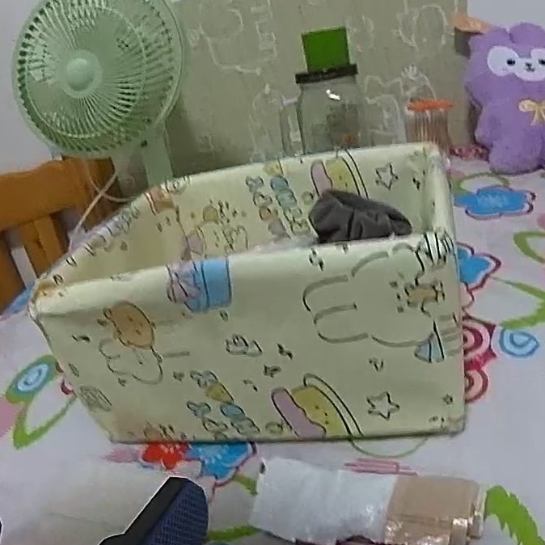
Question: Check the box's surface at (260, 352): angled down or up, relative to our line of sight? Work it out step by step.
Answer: Normal (right, down, forward): (-0.23, 0.47, -0.85)
Result: Down.

